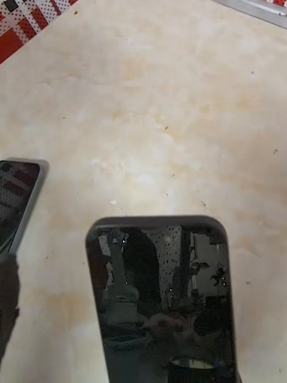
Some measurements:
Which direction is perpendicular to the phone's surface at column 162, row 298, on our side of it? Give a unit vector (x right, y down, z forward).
[-0.21, 0.47, -0.86]
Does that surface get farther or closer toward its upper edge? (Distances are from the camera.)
Closer.
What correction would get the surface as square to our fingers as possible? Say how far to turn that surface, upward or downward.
Turn it 14° downward.
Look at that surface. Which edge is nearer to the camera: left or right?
The right edge.
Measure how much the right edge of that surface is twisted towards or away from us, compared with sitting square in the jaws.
9° towards us.
